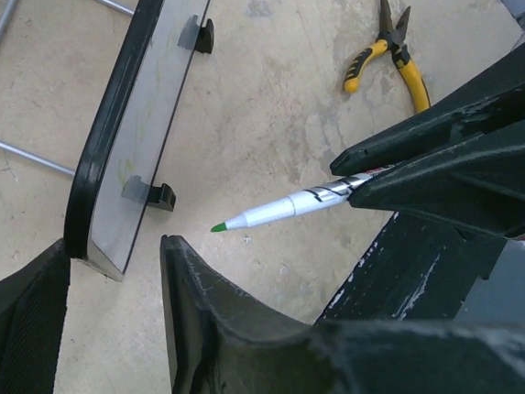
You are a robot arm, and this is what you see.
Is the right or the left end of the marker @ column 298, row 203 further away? the right end
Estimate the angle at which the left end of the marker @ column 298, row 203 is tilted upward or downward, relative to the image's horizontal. 19 degrees downward
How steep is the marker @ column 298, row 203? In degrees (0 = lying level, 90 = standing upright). 27 degrees
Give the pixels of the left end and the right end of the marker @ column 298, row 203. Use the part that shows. column 212, row 233 and column 397, row 169
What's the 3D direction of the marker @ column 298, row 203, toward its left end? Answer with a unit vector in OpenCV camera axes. (-0.93, 0.34, -0.16)
